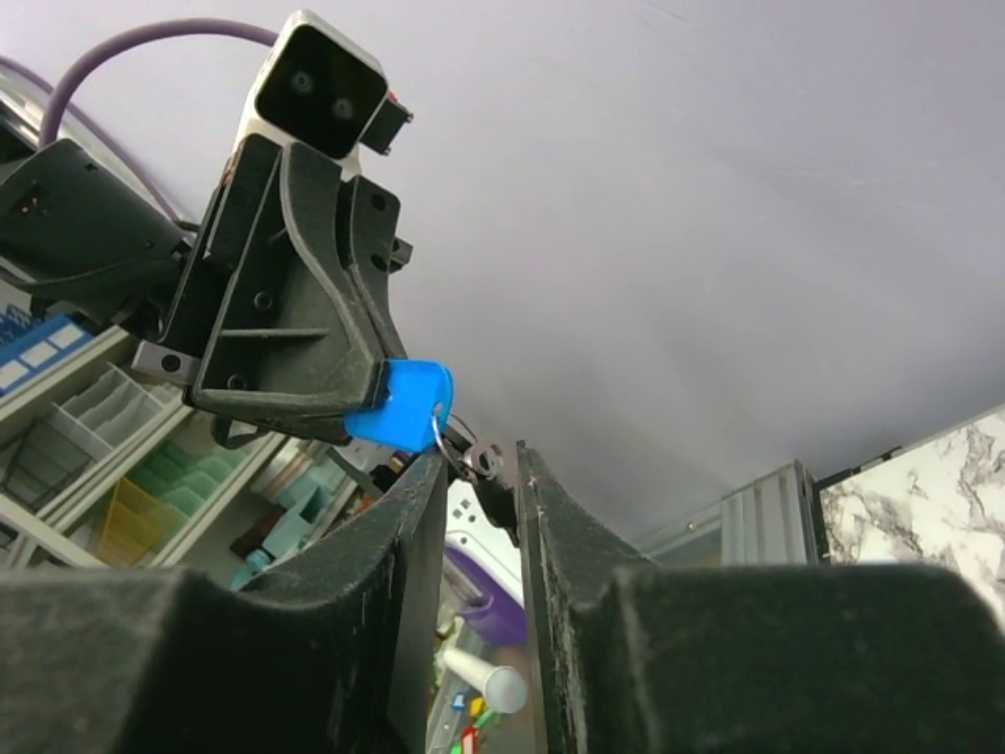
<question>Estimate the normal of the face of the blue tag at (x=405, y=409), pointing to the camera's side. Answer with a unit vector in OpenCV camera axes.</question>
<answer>[-0.67, -0.27, -0.69]</answer>
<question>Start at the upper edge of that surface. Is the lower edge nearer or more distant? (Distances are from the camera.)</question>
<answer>nearer</answer>
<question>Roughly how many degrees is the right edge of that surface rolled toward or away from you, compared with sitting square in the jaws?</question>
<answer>41° toward</answer>
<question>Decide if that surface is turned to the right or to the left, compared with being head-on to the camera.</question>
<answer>left</answer>
